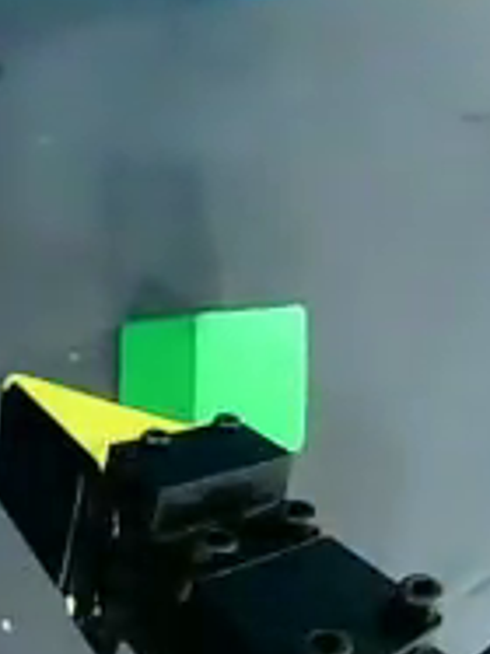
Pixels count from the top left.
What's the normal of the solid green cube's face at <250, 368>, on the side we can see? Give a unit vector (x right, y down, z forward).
x=0.63, y=-0.05, z=-0.78

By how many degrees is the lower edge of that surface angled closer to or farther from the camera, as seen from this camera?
0°.

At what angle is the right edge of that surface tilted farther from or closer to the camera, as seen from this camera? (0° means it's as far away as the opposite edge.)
39° farther.

